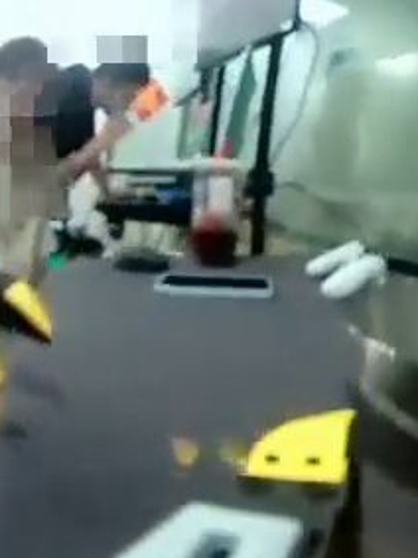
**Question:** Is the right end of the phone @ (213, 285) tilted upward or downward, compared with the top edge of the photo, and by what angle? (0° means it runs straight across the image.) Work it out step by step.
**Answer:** Ends: right (273, 287); left (154, 282)
Result: 2 degrees down

